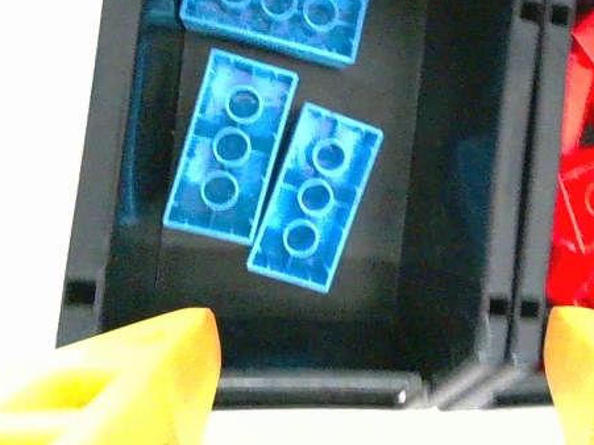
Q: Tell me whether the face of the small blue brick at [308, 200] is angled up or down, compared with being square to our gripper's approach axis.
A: Up.
